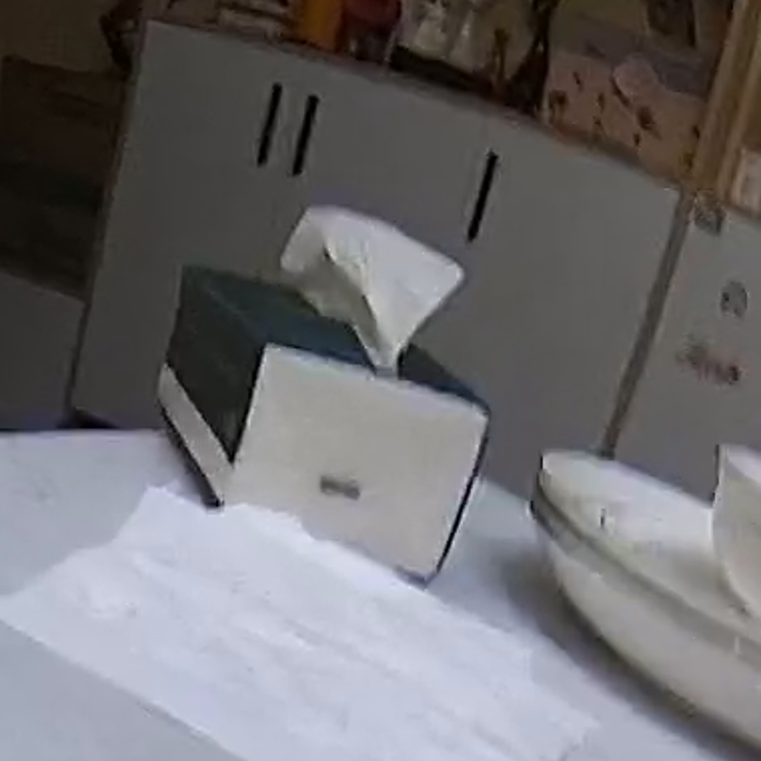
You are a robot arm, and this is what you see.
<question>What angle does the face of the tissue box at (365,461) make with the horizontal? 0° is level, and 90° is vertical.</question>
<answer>89°</answer>
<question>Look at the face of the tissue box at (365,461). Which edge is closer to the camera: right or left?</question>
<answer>Left</answer>
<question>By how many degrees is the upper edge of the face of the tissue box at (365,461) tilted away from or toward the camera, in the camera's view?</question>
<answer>18° toward</answer>
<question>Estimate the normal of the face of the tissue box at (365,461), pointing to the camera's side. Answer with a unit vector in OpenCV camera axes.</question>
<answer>x=0.26, y=0.25, z=-0.93</answer>
